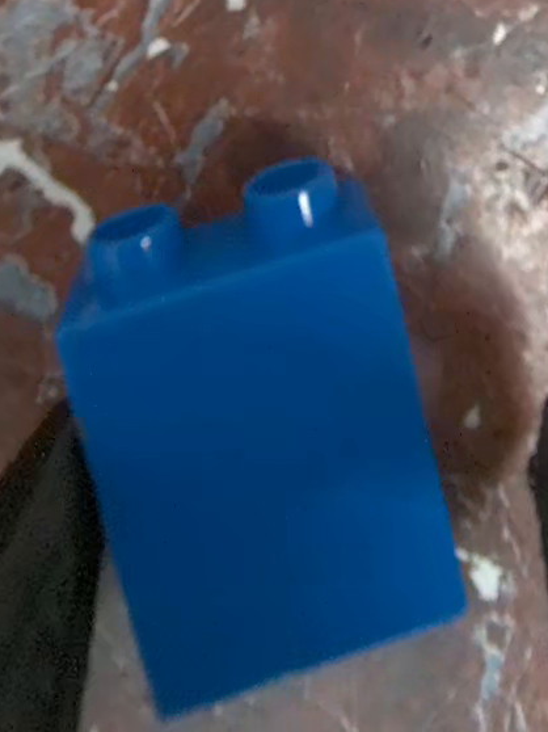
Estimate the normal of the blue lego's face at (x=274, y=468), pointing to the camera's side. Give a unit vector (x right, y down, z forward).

[0.05, 0.48, -0.88]

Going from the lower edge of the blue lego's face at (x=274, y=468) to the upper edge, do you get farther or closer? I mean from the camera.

Closer

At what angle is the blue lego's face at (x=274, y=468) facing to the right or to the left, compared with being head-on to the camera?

To the right by 3°

